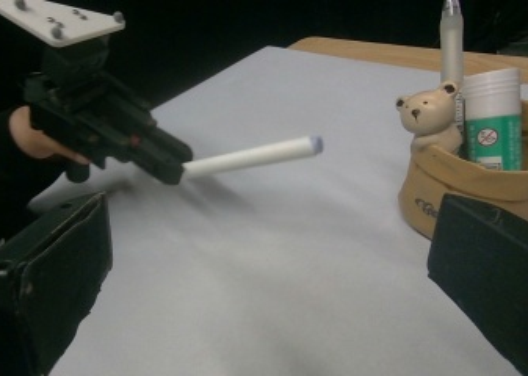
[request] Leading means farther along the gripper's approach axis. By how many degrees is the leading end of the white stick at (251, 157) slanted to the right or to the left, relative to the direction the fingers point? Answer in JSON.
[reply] {"direction": "left", "degrees": 51}
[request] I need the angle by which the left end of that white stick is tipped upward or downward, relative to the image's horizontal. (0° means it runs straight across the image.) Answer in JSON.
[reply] {"direction": "down", "degrees": 11}
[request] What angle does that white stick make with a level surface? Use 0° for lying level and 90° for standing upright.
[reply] 16°.
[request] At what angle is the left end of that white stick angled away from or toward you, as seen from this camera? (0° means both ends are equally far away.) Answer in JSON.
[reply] {"direction": "away", "degrees": 40}
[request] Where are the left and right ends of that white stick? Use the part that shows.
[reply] (182, 171) and (322, 143)
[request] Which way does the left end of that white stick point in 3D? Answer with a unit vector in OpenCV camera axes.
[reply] [-0.80, 0.10, 0.60]
